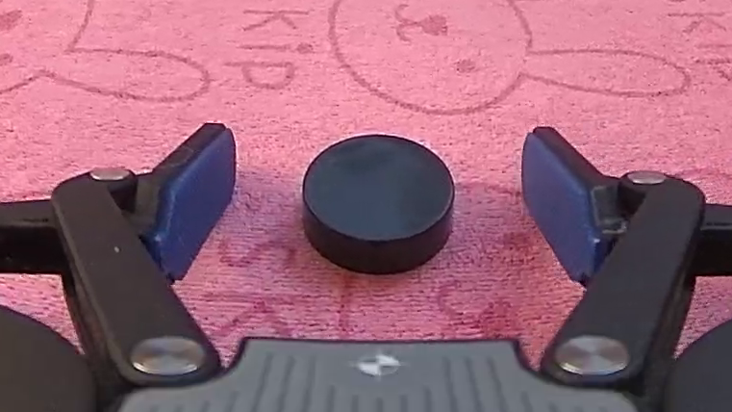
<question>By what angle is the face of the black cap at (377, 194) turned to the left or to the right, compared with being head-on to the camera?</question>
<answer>To the right by 1 degree</answer>
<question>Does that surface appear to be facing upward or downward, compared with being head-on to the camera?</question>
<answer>Upward</answer>
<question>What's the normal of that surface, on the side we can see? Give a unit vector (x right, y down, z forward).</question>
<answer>x=0.00, y=-0.66, z=-0.75</answer>
